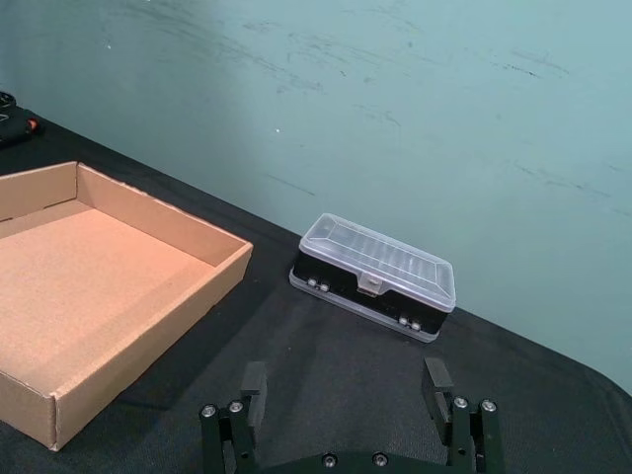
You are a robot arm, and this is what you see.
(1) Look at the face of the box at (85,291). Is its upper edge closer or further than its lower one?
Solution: Further
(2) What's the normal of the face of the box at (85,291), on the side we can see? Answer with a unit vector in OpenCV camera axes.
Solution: (0.32, -0.84, -0.45)
